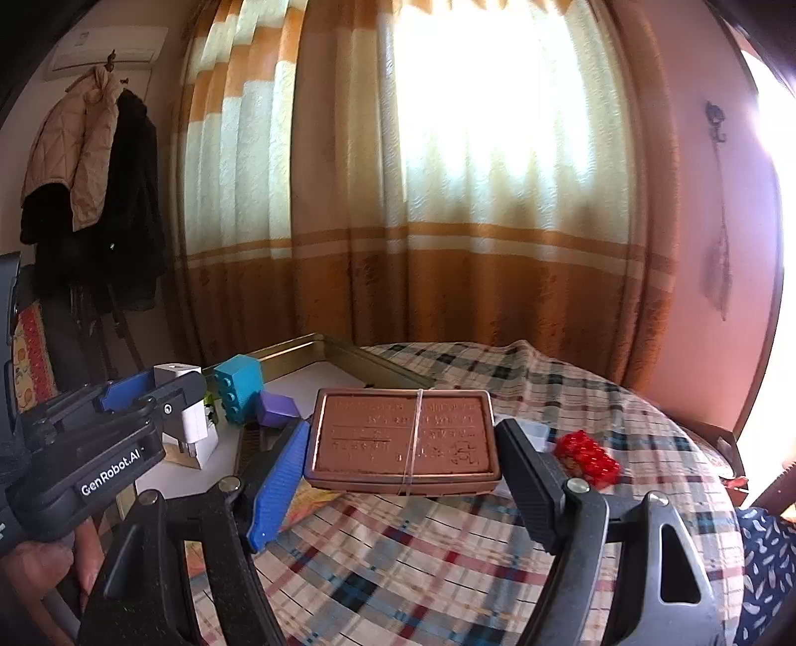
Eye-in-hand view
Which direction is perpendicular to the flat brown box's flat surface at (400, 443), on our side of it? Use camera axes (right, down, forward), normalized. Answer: [-0.02, -0.74, -0.67]
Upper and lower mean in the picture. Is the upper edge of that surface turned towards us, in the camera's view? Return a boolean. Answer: false
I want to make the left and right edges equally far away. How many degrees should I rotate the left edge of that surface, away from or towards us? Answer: turn it towards us by 1°
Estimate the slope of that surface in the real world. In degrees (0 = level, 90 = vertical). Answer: 24°
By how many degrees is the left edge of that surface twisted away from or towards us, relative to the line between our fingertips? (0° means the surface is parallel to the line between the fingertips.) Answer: away by 1°
